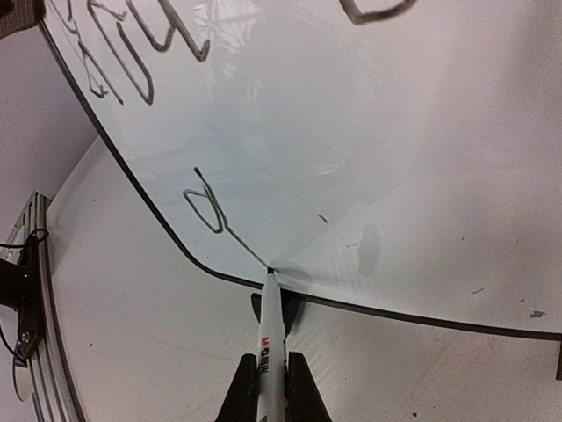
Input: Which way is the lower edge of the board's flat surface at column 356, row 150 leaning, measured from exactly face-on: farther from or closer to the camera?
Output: farther from the camera
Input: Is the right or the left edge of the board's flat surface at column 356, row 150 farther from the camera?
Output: the left edge
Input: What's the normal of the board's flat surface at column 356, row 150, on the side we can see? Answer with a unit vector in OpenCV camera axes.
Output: x=-0.42, y=0.68, z=-0.60
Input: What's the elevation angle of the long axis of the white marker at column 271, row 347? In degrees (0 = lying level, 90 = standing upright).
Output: 36°
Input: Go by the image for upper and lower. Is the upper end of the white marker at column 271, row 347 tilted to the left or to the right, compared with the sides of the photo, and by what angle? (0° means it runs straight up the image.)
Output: 1° to the right
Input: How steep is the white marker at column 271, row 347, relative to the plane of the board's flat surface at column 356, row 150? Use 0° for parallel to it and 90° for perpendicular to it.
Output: 53°
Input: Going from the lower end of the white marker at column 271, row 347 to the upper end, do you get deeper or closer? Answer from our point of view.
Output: deeper
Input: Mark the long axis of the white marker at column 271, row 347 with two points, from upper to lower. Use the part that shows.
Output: column 273, row 273 and column 270, row 421
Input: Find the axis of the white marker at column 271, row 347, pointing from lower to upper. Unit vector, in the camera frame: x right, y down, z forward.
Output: x=-0.02, y=-0.36, z=0.93
